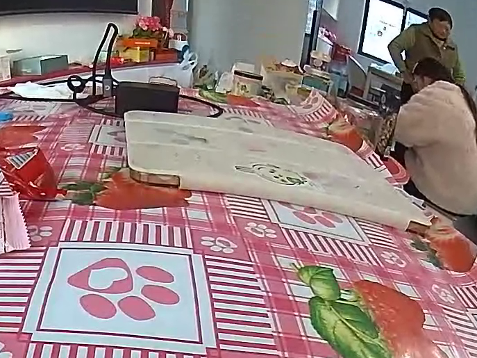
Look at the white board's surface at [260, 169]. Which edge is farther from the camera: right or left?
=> right
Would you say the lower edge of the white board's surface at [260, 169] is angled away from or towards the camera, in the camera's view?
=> towards
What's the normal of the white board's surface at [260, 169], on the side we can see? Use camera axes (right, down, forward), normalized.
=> x=0.19, y=-0.92, z=-0.35
